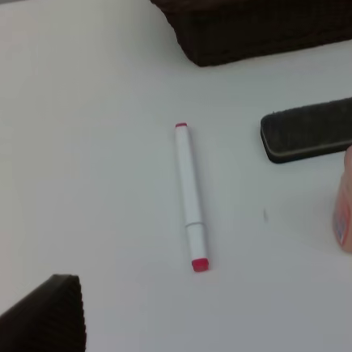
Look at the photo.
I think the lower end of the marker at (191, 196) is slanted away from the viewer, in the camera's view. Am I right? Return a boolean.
False
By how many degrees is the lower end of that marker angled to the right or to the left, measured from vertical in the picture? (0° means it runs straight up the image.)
8 deg right.
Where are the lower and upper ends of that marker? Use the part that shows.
(201, 271) and (180, 123)
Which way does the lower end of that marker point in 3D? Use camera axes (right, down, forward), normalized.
x=0.09, y=0.78, z=-0.62
